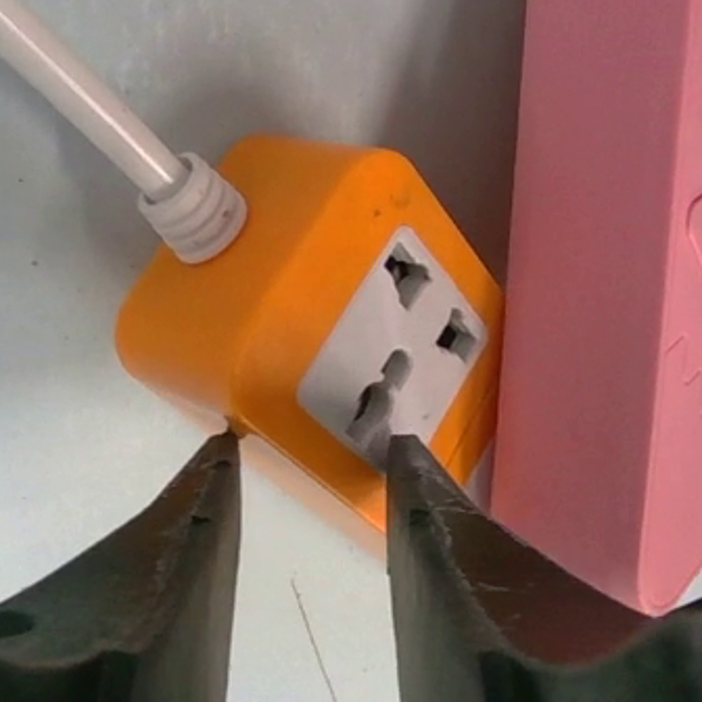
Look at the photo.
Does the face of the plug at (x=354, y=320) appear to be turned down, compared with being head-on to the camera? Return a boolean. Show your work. Normal (right, down, forward): [0.68, 0.19, -0.71]
Result: True
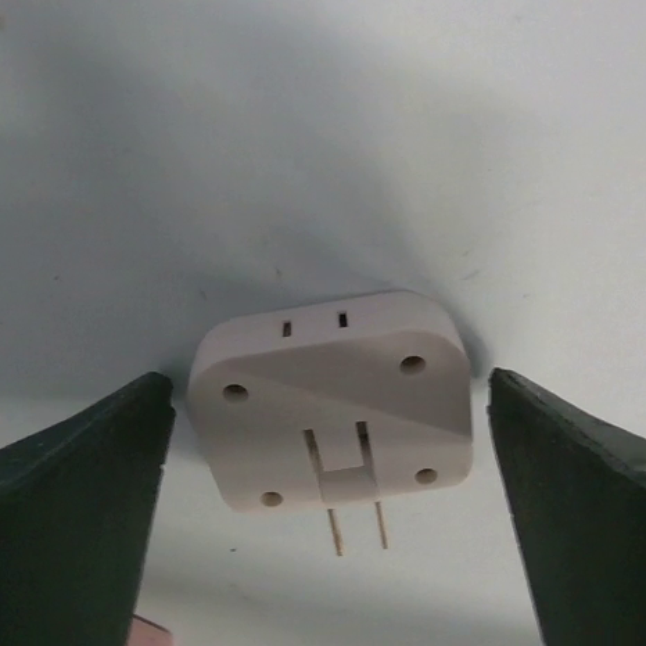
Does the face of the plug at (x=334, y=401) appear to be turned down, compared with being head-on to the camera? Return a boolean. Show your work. Normal (right, down, forward): [0.02, 0.54, -0.84]
Result: True
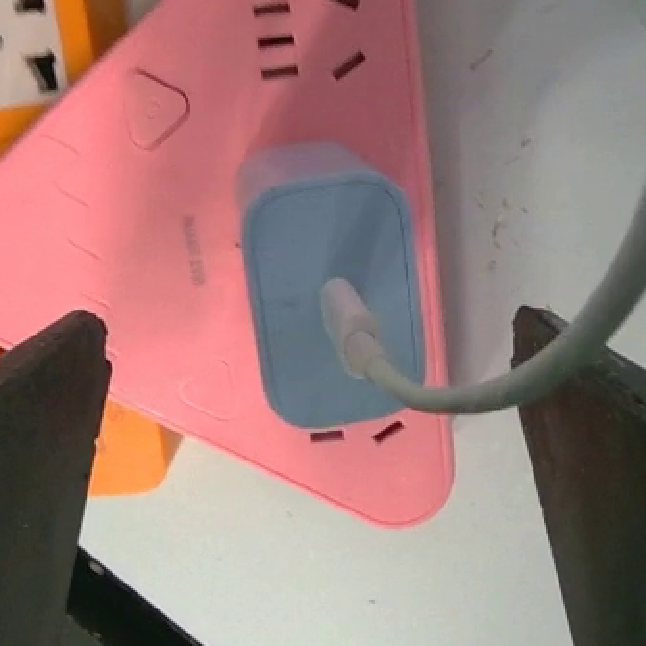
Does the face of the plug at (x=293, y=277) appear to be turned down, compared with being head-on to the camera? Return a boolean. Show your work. Normal (right, down, forward): [0.01, 0.37, -0.93]
Result: True
